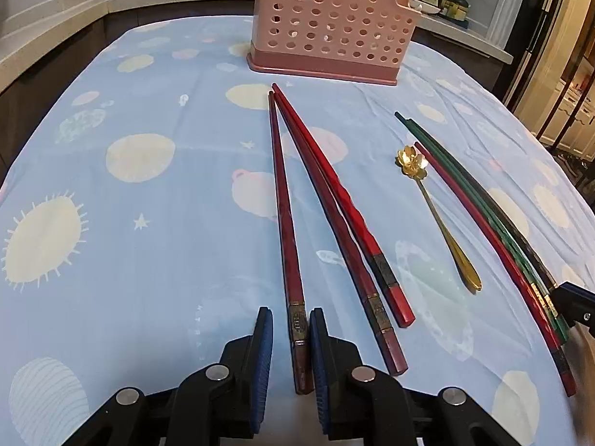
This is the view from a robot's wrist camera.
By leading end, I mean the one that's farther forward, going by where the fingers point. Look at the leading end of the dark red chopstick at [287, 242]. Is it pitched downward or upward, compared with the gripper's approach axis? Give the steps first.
Ends: upper [270, 91]; lower [305, 394]
Axis, lower to upper (right, down, forward): x=-0.11, y=-0.77, z=0.62
Fingers: x=-0.04, y=-0.21, z=0.98
Result: up

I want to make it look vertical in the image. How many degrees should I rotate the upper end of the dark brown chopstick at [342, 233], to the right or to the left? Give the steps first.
Ends: upper [277, 94]; lower [399, 374]
Result: turn it right by 24°

